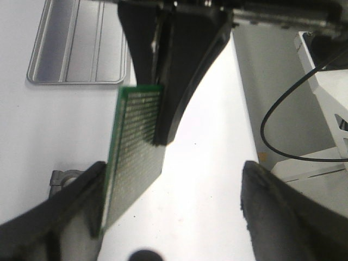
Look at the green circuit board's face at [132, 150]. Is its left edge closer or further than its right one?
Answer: Closer.
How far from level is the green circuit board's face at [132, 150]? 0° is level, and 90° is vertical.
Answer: 83°.
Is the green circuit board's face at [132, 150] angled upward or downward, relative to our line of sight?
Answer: Downward.
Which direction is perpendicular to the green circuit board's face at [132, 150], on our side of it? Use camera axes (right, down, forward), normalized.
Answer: [0.94, 0.28, -0.22]
